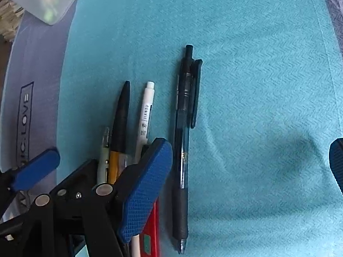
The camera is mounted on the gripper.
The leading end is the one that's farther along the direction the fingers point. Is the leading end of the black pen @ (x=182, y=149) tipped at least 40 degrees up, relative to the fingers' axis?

Yes.

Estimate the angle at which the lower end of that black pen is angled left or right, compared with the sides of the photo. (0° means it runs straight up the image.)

4 degrees left.

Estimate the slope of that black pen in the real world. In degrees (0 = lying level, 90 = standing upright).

1 degree.

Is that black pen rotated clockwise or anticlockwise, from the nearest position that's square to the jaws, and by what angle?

3 degrees clockwise.

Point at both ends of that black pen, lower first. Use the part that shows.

(x=179, y=253) and (x=194, y=45)

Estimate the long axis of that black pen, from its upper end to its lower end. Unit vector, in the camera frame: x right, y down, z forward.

[-0.11, 0.99, -0.07]

